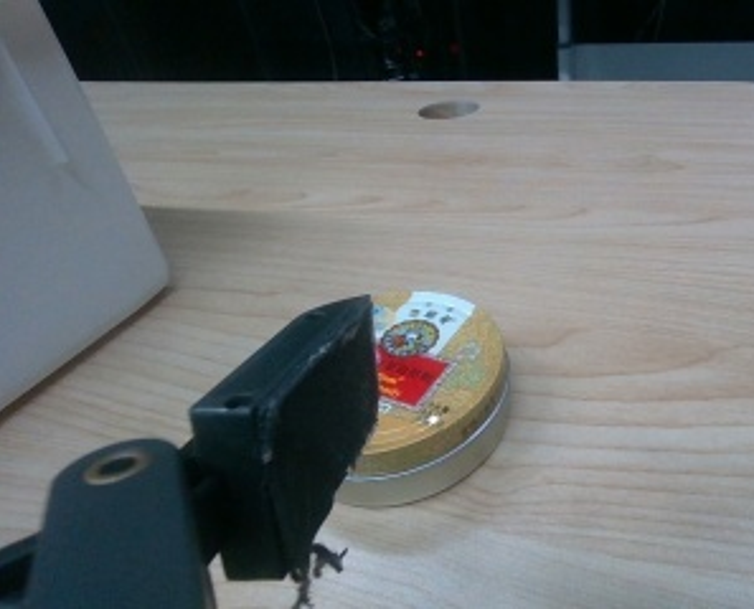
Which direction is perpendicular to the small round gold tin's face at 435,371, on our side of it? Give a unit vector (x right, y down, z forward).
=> x=-0.21, y=-0.80, z=-0.56
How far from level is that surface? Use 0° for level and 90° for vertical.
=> 1°.
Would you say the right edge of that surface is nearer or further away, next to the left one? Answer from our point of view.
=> Nearer.
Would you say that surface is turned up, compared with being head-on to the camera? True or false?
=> True.
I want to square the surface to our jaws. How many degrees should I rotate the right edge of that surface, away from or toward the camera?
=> Turn it 3° away from the camera.
